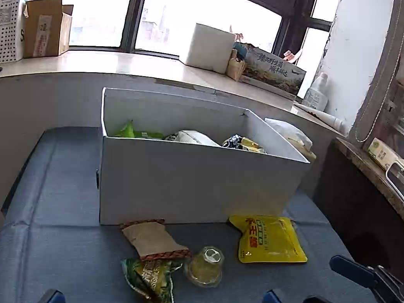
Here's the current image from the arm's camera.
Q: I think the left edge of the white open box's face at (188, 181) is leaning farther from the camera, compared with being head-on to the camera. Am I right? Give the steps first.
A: Normal (right, down, forward): [0.33, 0.50, -0.80]
Result: Nope
